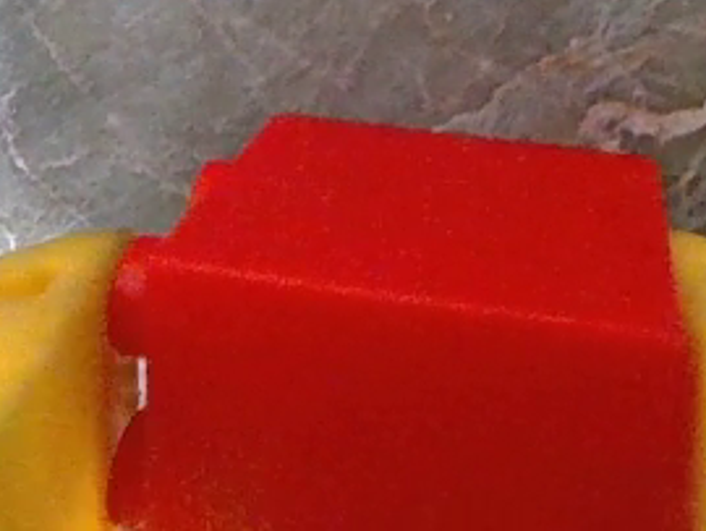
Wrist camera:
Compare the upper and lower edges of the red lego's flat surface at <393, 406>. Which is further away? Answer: Lower
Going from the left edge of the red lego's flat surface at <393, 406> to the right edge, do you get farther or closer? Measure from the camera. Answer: Closer
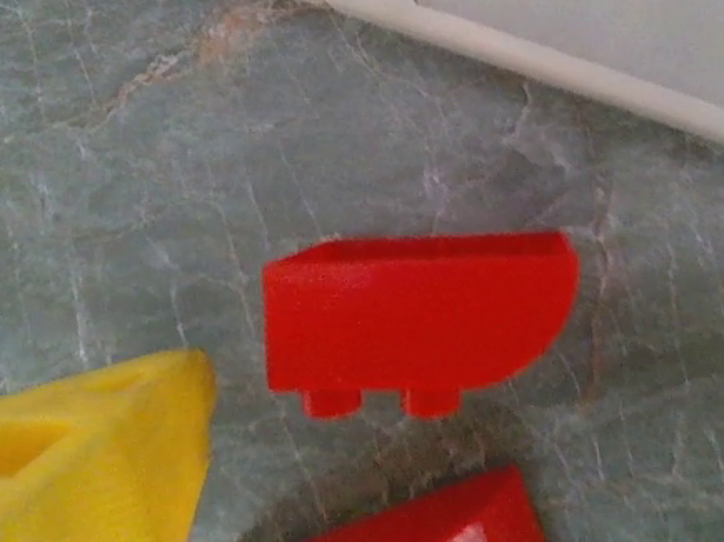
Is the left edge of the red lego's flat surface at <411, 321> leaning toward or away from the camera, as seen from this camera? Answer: Away
